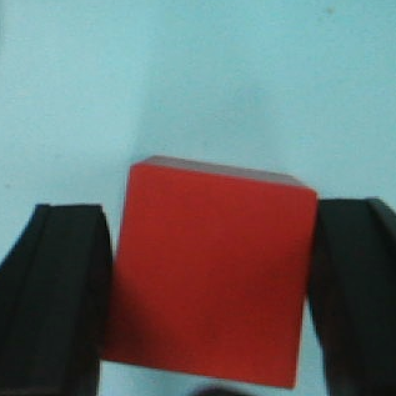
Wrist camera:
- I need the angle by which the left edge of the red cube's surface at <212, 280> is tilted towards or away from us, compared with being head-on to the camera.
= Towards us by 4°.
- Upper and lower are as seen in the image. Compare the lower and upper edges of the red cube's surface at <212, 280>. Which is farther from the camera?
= The lower edge.
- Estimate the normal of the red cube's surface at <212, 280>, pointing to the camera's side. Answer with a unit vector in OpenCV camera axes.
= x=0.04, y=0.10, z=-0.99
